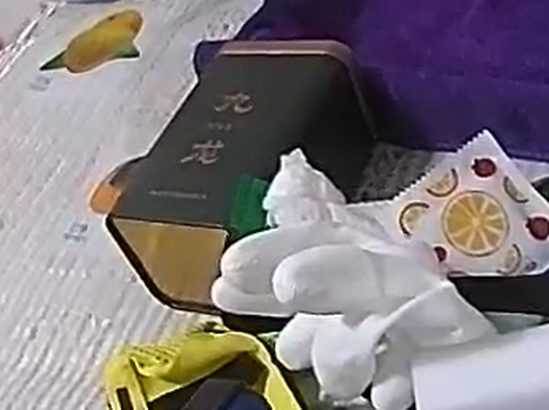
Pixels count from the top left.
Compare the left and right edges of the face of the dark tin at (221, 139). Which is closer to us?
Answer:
the right edge
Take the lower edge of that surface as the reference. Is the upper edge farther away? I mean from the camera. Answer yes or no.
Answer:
yes
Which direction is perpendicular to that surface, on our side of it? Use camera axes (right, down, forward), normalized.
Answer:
(-0.37, -0.68, -0.63)
